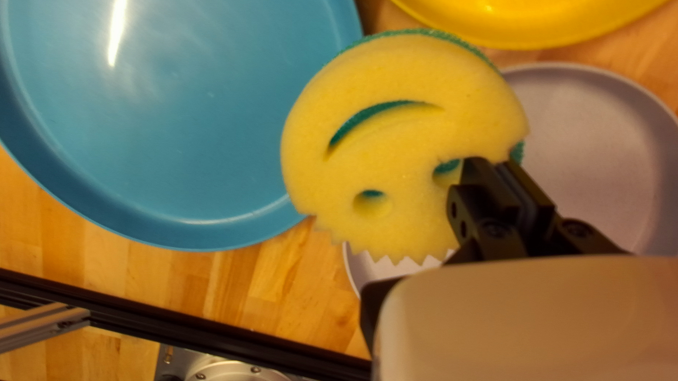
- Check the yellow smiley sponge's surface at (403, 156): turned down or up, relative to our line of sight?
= down
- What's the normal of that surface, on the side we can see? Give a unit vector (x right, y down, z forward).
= [-0.04, 0.55, -0.83]
